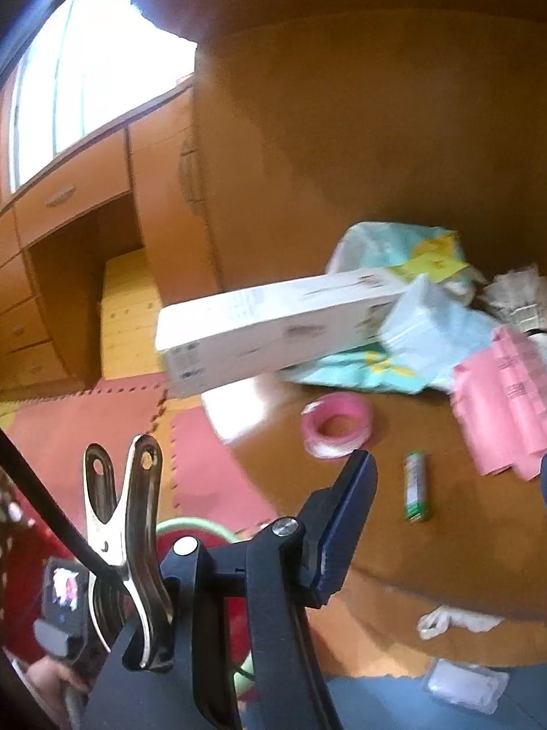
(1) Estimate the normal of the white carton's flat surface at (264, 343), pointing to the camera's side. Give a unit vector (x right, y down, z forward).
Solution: [0.20, 0.51, -0.84]
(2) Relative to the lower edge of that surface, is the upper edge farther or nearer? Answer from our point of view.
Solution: Nearer.
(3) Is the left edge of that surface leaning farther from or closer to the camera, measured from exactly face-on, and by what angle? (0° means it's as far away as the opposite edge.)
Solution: 11 degrees closer.
